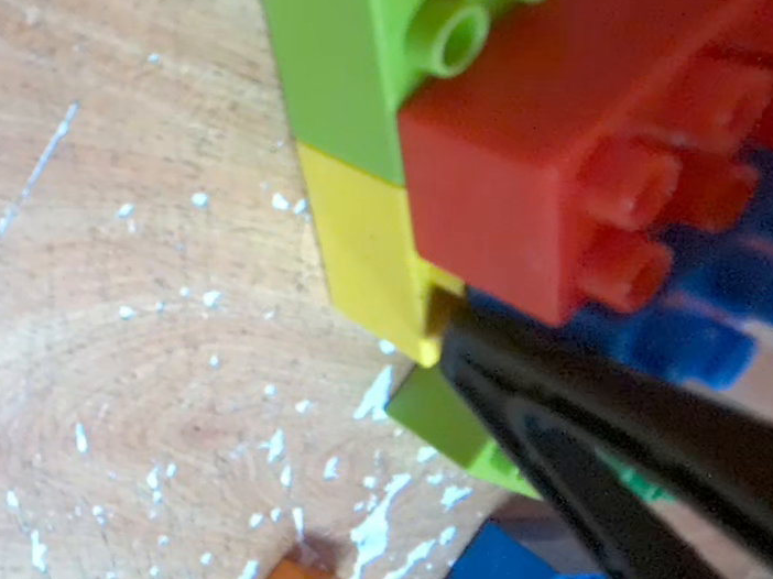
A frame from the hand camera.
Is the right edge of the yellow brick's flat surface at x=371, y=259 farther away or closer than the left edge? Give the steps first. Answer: Normal (right, down, forward): x=-0.53, y=0.71, z=-0.46
Result: Closer.
